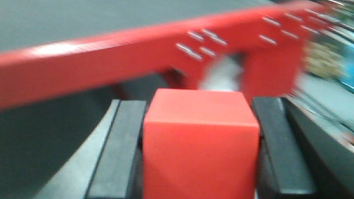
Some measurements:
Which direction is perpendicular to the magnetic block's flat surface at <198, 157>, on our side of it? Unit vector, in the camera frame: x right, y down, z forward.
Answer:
x=-0.05, y=0.32, z=-0.94
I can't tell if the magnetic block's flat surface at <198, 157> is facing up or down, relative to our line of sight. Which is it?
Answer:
Down.
